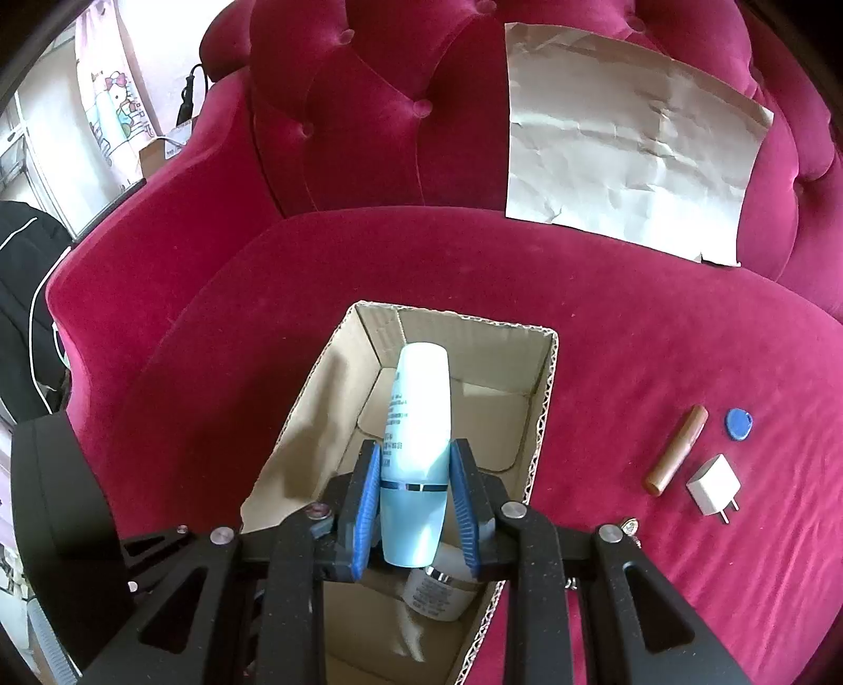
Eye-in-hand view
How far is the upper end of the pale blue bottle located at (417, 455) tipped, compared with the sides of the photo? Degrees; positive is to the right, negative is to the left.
5
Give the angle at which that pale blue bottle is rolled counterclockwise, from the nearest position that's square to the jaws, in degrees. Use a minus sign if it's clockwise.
-6
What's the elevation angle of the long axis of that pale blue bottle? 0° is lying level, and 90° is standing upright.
18 deg
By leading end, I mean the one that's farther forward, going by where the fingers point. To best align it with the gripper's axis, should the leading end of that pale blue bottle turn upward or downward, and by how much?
turn it down by 59 deg
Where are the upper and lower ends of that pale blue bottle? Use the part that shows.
(427, 342) and (406, 567)
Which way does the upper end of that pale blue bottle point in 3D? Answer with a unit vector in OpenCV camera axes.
[0.09, -0.94, 0.34]
